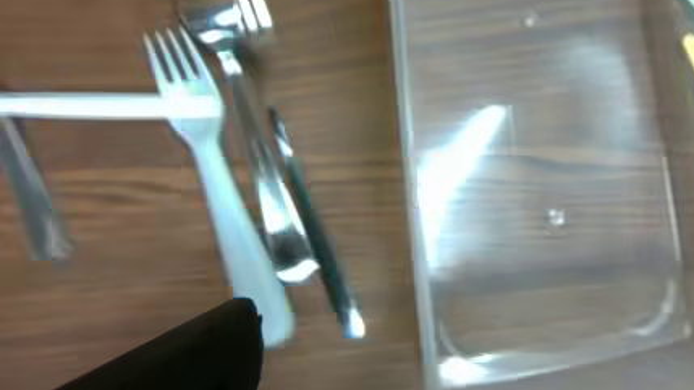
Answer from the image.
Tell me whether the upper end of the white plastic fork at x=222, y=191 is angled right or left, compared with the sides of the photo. Left.
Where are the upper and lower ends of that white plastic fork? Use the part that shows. x=163, y=31 and x=280, y=343
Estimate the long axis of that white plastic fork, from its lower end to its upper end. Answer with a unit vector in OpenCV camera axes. (-0.36, -0.93, 0.06)
